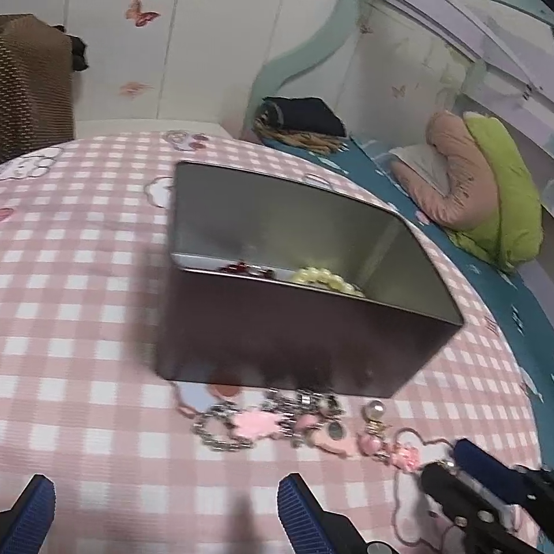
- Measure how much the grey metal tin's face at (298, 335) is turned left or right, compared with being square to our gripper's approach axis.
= Left by 3 degrees.
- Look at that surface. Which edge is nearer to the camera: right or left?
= Left.
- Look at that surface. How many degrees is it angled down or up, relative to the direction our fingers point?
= Down by 44 degrees.
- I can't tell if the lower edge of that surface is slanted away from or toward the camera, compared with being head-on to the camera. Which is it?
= Away.
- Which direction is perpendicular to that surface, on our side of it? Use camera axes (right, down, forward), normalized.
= [0.16, 0.66, -0.73]
